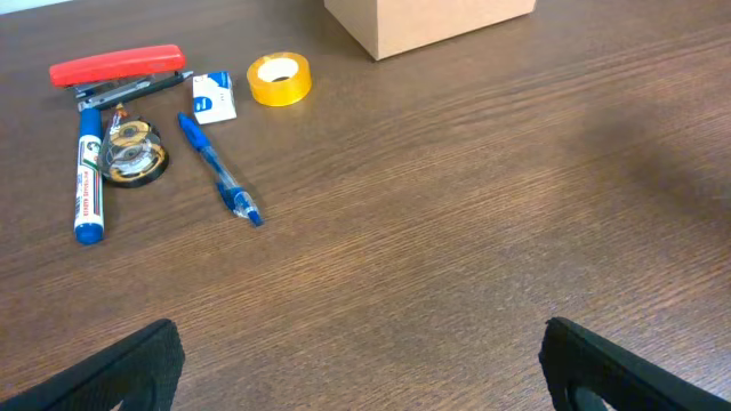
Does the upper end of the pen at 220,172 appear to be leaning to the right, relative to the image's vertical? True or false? false
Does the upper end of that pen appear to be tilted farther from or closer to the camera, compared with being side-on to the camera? farther
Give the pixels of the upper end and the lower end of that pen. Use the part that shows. 181,112 and 256,227
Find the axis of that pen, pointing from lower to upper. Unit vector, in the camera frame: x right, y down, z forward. x=-0.59, y=-0.65, z=0.47
